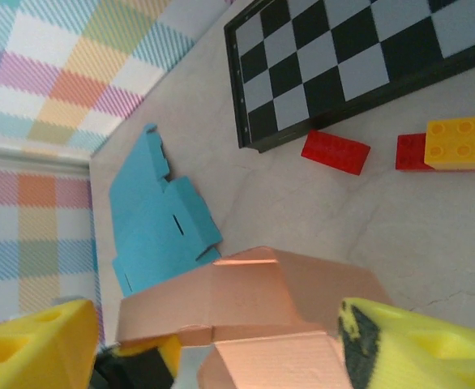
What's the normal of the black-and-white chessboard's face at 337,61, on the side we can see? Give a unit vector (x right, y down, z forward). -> (-0.68, -0.07, -0.73)
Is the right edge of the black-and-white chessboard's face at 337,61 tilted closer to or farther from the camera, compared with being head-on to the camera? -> closer
